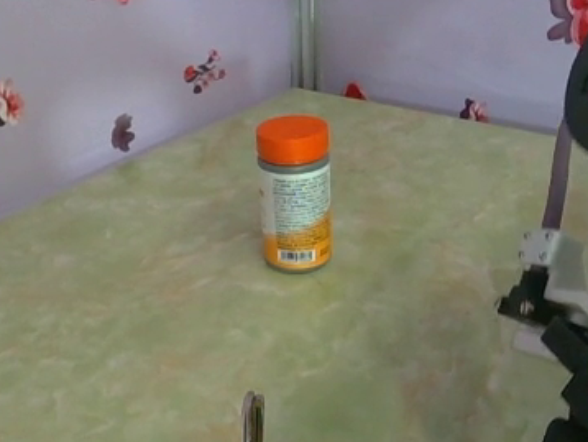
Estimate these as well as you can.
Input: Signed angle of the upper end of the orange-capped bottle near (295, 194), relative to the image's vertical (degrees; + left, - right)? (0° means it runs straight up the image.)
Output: 3
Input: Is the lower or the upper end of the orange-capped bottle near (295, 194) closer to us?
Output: Upper
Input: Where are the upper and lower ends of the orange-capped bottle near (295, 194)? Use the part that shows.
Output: (291, 115) and (300, 272)
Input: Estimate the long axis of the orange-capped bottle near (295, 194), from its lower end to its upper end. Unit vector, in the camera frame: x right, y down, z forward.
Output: x=-0.05, y=-0.89, z=-0.45
